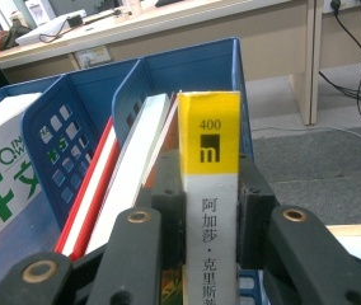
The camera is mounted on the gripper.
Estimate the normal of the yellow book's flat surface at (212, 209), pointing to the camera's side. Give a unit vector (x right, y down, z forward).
(0.01, 0.19, -0.98)
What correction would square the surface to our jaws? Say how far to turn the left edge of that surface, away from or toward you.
0°.
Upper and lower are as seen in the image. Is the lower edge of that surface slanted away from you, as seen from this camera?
Yes.
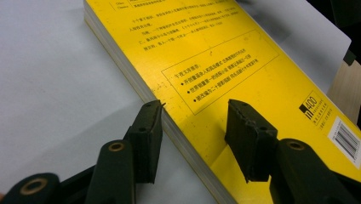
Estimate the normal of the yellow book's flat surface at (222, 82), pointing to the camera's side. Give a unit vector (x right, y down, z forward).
(0.33, -0.43, -0.84)
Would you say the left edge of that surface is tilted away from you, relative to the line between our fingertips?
No.
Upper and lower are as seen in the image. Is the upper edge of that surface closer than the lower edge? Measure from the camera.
No.
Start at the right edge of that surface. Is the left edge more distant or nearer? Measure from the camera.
Nearer.
